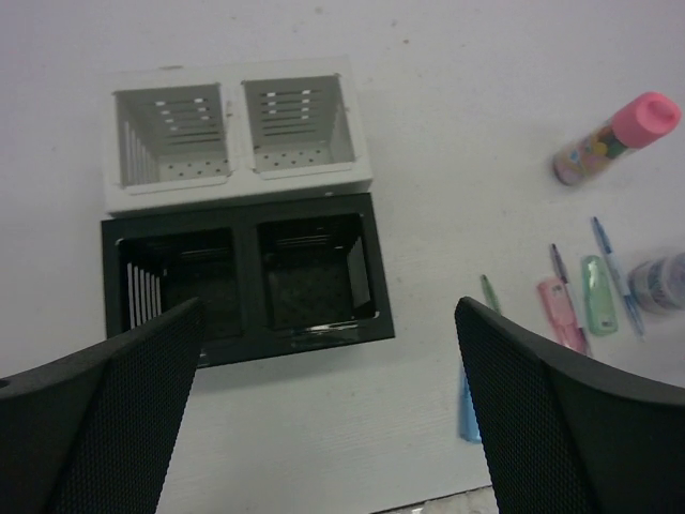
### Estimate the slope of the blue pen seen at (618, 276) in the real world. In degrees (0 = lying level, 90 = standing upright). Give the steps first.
Ends: lower (644, 340); upper (593, 216)
Axis, upper to lower (right, down, forward): (0.30, 0.94, -0.16)
Up: (0.11, -0.21, -0.97)
Result: 1 deg.

